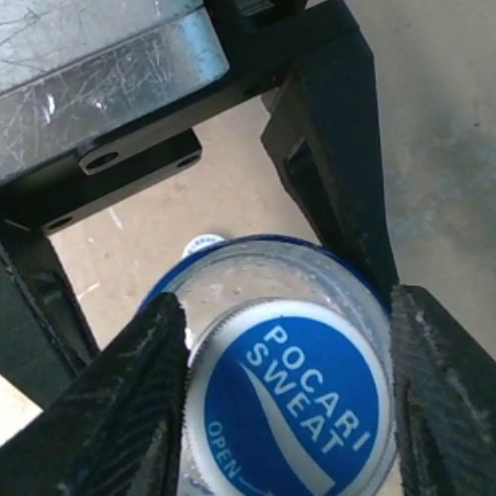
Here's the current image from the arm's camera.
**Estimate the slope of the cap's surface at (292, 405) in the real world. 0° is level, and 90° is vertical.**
6°

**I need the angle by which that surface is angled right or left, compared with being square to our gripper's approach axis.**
right by 6°

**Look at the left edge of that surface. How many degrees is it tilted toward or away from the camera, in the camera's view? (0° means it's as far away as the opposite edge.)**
toward by 4°

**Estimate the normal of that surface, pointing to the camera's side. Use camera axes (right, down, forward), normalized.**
[-0.01, -0.09, -1.00]

